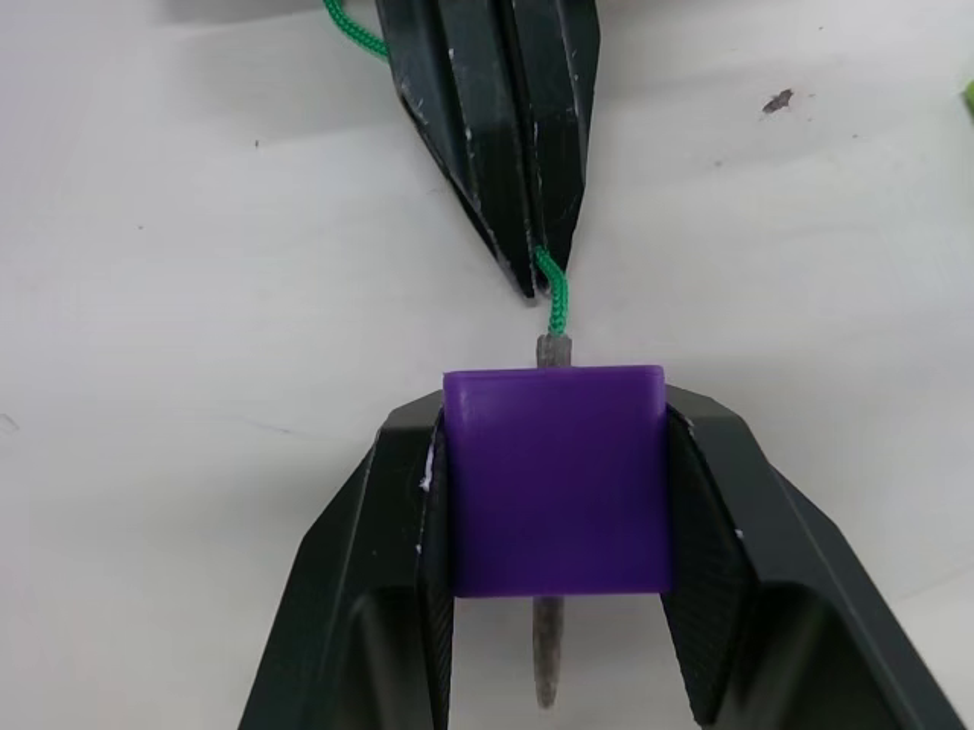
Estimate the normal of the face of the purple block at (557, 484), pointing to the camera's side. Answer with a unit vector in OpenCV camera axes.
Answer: [-0.04, -0.08, -1.00]
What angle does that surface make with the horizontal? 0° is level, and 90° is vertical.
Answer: 9°
